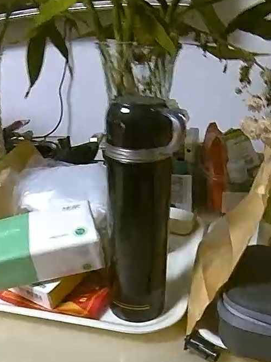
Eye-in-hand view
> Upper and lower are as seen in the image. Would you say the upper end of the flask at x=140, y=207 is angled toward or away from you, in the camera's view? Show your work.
Ends: upper x=143, y=92; lower x=136, y=323
Axis, lower to upper (right, down, forward): (0.02, -0.93, -0.38)
Result: toward me
